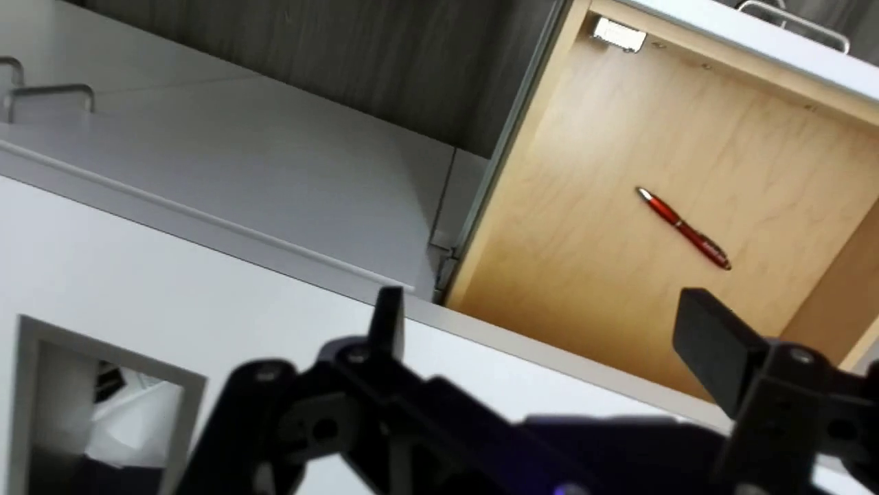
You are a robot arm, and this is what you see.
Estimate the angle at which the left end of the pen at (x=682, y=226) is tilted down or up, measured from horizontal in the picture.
Up by 40 deg
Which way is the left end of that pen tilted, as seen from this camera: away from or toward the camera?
Toward the camera
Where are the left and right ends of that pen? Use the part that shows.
(x=636, y=187) and (x=732, y=268)
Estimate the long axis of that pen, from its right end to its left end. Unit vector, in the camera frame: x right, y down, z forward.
x=-0.79, y=-0.59, z=-0.17
